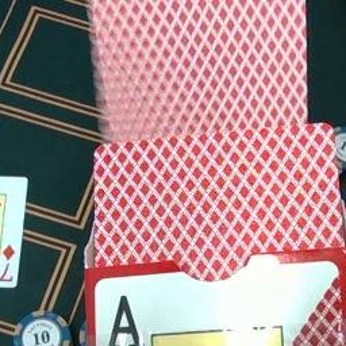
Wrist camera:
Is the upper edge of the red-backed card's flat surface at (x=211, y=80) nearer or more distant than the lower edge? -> More distant.
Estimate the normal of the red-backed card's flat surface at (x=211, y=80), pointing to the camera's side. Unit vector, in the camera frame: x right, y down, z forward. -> x=-0.19, y=-0.15, z=-0.97
